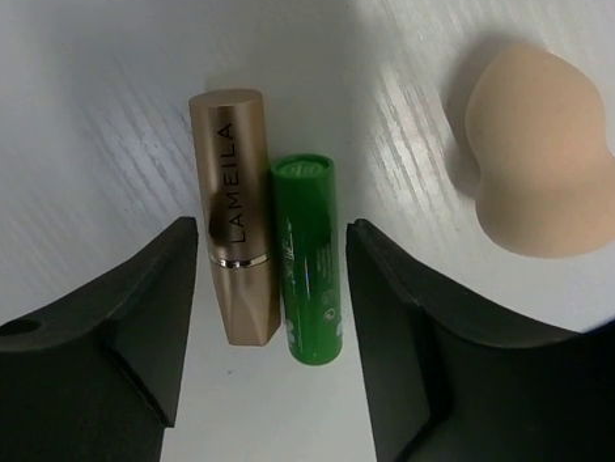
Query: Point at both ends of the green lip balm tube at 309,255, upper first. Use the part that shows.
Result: 298,154 and 321,364
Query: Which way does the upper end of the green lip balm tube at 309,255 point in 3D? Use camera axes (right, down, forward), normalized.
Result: x=-0.09, y=-0.88, z=-0.46
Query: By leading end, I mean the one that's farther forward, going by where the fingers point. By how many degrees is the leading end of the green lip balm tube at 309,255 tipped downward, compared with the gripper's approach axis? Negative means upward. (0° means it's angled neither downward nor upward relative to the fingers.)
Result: -60
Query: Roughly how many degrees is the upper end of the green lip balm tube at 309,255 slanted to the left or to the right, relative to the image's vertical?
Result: to the left by 6 degrees
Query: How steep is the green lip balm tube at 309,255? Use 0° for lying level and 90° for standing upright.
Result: 1 degree
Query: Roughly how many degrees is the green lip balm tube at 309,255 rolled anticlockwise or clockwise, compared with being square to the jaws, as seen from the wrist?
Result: anticlockwise by 7 degrees
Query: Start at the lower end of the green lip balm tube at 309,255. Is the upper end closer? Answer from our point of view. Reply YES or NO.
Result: YES
